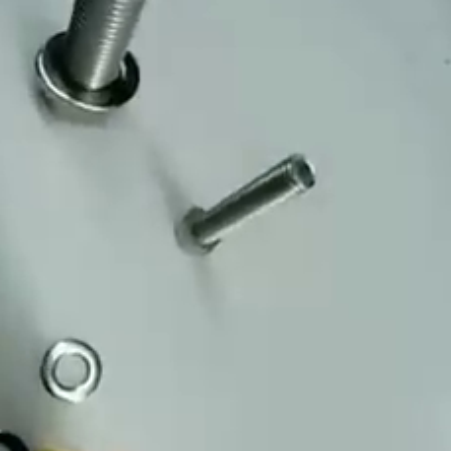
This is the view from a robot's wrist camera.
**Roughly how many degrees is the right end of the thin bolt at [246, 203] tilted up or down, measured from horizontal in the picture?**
Up by 30°.

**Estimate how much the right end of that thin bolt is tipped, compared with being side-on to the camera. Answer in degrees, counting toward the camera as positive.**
53

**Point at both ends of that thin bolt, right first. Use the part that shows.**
[310, 164] and [180, 240]

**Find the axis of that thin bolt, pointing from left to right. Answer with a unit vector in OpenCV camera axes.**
x=0.52, y=-0.26, z=-0.81

